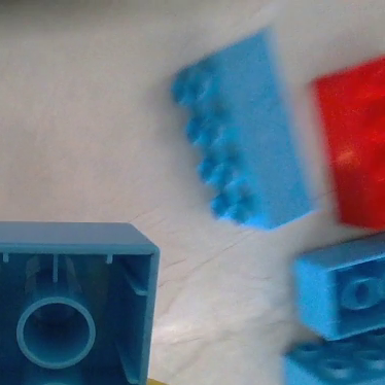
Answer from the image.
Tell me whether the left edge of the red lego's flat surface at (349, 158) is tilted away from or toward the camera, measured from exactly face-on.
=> Away
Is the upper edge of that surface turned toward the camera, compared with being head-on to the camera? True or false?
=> True
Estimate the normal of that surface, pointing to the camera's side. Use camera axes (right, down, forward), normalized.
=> x=-0.87, y=0.33, z=-0.38
